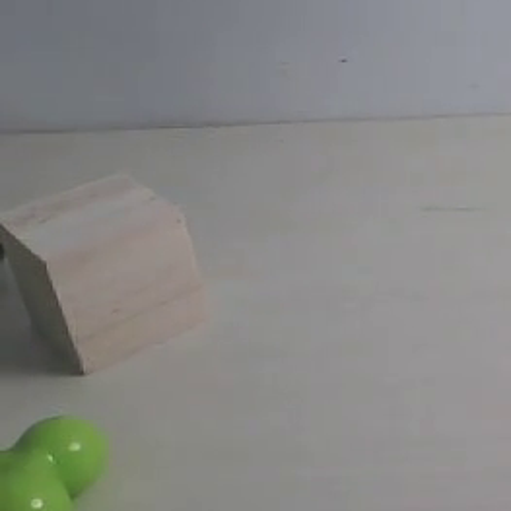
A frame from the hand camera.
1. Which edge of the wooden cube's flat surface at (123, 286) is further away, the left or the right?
Right
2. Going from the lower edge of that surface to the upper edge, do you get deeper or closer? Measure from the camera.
Closer
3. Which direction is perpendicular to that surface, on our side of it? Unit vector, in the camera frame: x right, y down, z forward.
x=0.52, y=0.27, z=-0.81
